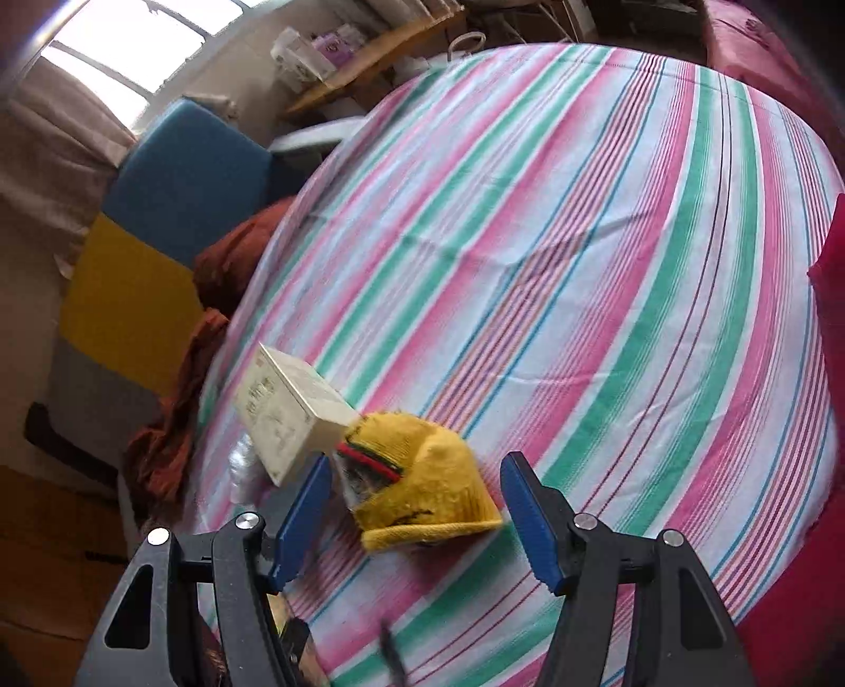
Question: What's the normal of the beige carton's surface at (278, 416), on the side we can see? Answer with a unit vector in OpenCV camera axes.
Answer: (-0.48, -0.37, -0.79)

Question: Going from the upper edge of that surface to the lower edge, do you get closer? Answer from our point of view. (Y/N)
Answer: Y

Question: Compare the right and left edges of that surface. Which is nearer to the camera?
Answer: Right

